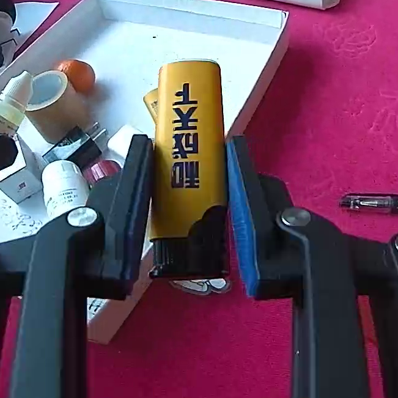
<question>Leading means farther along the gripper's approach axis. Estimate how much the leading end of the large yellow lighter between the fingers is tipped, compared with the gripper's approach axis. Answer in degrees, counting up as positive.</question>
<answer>35</answer>
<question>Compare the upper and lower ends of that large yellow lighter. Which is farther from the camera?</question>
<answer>upper</answer>
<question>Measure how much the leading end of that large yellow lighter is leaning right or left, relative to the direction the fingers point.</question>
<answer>0 degrees</answer>
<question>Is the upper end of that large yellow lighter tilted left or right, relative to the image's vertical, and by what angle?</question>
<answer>0 degrees</answer>
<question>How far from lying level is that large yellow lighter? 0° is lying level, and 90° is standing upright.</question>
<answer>11 degrees</answer>
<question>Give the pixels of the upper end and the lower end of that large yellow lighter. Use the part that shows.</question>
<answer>(188,60) and (188,279)</answer>
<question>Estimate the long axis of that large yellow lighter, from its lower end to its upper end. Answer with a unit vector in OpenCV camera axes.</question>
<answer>[-0.02, -0.96, 0.29]</answer>
